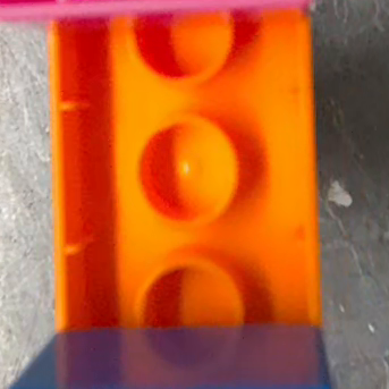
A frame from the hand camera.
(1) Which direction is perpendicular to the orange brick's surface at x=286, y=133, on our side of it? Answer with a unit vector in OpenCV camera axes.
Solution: [-0.22, 0.17, -0.96]
